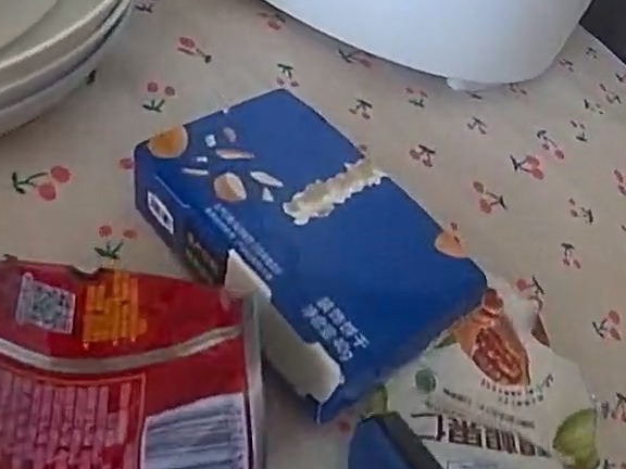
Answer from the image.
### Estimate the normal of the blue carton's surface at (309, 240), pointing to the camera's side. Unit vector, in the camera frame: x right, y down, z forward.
[0.23, -0.65, -0.72]

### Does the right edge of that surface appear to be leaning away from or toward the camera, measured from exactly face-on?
away

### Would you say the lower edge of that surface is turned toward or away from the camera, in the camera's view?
toward

